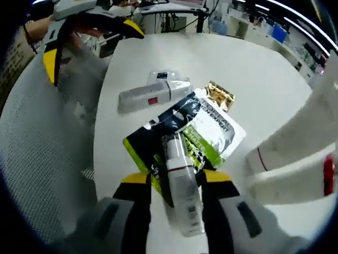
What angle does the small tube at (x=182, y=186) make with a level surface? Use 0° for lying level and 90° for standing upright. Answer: 3 deg
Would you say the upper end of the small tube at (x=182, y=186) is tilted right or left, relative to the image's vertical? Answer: left
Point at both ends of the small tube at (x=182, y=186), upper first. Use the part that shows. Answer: (x=172, y=134) and (x=192, y=236)
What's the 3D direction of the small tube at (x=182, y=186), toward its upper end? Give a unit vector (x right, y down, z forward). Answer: (-0.14, -0.85, 0.51)
